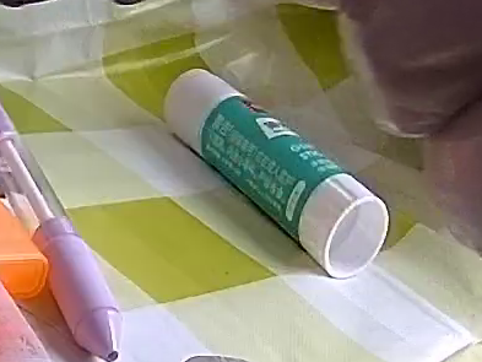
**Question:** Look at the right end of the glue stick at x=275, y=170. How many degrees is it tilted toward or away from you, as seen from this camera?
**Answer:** 44 degrees toward

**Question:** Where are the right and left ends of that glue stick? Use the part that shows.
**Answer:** x=373, y=260 and x=171, y=84

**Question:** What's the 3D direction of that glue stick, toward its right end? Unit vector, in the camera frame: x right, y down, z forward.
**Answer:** (0.56, 0.46, -0.69)

